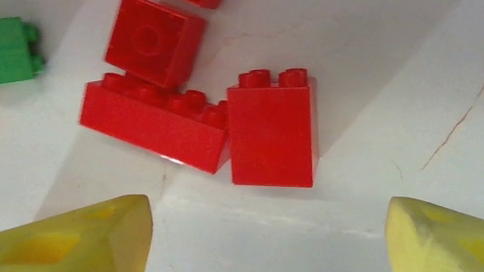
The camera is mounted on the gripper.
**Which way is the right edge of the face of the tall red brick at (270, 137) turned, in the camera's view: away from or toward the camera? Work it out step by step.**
Normal (right, down, forward): (-0.25, 0.25, -0.94)
Result: Toward

